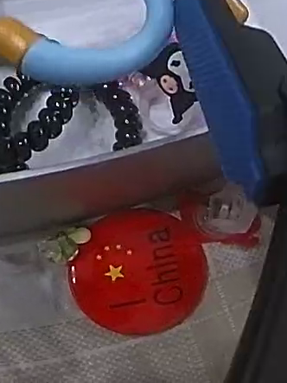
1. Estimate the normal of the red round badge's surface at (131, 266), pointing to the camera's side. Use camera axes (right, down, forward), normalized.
x=0.27, y=-0.27, z=-0.93
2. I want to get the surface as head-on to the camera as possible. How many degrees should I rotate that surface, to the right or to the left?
Turn it to the left by 15°.
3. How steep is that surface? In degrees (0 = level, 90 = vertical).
3°.
